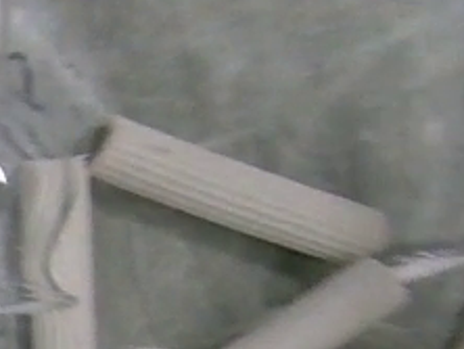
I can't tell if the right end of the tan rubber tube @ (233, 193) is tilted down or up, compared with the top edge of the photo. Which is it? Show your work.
Ends: right (383, 247); left (99, 145)
Result: down
